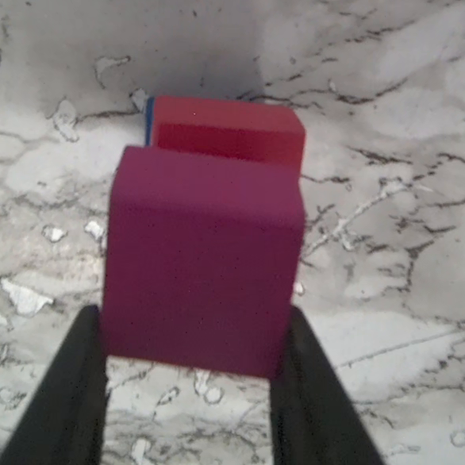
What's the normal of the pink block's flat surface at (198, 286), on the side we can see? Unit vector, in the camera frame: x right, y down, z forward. [0.01, 0.53, -0.85]
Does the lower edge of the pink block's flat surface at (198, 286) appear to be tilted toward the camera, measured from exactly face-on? No.
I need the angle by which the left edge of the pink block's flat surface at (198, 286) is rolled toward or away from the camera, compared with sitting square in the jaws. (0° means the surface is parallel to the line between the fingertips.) 5 degrees away.
